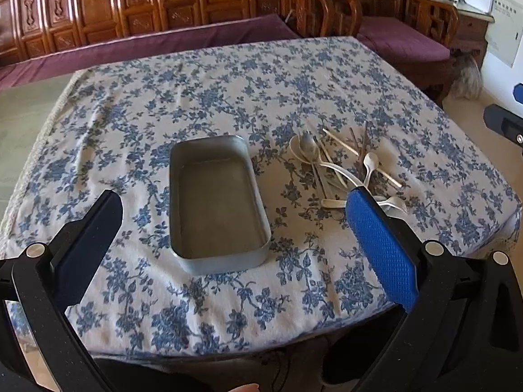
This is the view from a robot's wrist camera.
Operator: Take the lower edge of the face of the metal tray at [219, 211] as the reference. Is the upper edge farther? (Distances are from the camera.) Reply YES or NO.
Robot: YES
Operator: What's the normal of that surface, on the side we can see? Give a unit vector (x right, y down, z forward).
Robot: (0.02, -0.58, -0.81)
